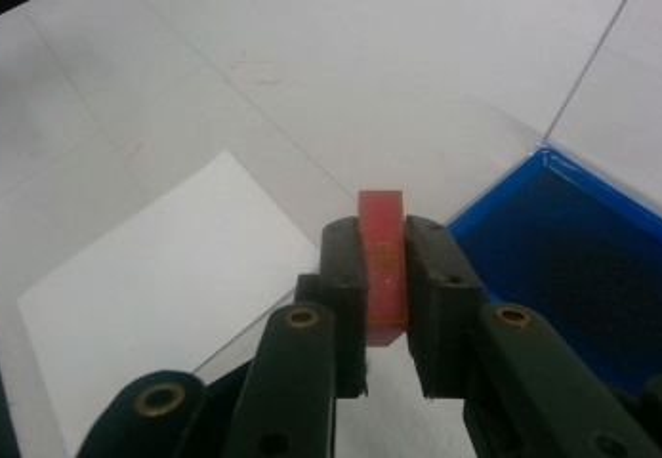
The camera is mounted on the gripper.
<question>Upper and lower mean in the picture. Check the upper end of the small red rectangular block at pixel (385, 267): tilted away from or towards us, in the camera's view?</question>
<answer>Away from us</answer>
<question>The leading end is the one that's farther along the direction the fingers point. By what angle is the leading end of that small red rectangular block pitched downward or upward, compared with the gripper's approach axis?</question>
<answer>45° upward</answer>
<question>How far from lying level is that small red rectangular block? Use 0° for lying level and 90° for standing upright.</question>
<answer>3°</answer>
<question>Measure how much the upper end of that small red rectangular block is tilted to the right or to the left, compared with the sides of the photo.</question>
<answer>4° to the left</answer>
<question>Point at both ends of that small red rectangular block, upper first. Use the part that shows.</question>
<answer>(380, 190) and (390, 346)</answer>
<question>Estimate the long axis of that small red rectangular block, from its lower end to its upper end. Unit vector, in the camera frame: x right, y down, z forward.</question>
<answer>x=0.00, y=-0.89, z=0.46</answer>
